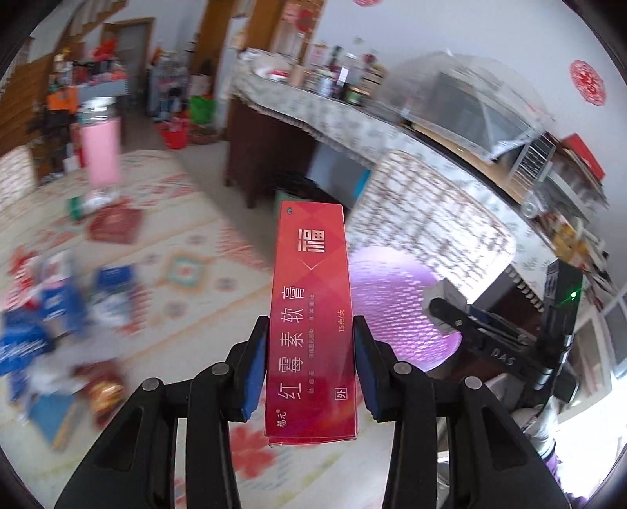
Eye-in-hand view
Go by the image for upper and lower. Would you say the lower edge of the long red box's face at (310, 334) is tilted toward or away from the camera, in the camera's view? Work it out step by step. Normal (right, down, forward): x=0.17, y=-0.53, z=-0.83
Result: Toward the camera.
